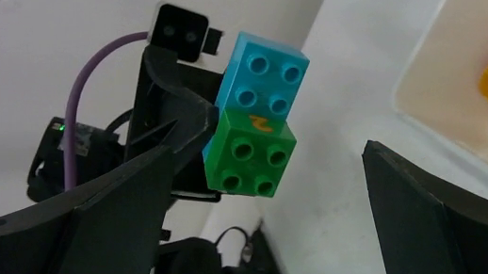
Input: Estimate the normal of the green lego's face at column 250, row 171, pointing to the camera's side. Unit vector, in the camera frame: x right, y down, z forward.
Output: (0.05, 0.45, -0.89)
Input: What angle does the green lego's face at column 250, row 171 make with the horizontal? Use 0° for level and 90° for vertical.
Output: 83°
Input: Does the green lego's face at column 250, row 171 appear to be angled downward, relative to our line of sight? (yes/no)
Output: yes
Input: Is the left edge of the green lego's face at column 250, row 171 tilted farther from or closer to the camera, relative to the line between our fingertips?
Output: closer
